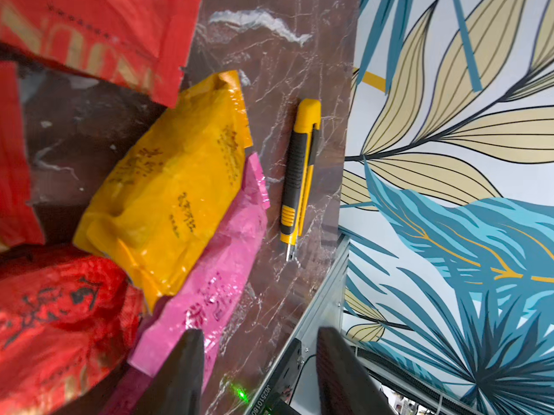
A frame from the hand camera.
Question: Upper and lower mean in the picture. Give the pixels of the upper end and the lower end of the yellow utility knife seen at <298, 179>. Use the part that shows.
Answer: <311, 99> and <285, 260>

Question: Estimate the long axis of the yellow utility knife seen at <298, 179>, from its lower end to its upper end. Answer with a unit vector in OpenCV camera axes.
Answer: (0.14, -0.92, -0.36)

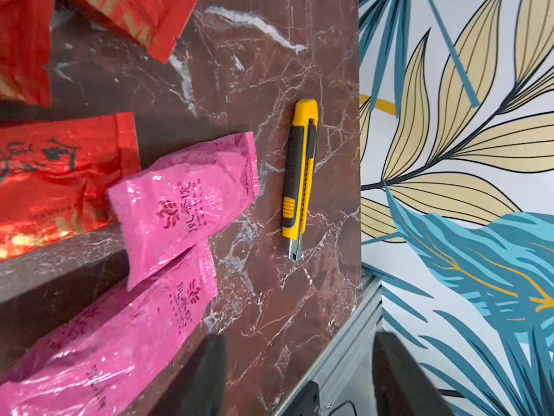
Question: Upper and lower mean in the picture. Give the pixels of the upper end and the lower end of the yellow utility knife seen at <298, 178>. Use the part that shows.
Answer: <307, 98> and <290, 260>

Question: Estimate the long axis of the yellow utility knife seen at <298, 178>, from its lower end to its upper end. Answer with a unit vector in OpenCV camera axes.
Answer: (0.11, -0.98, -0.15)

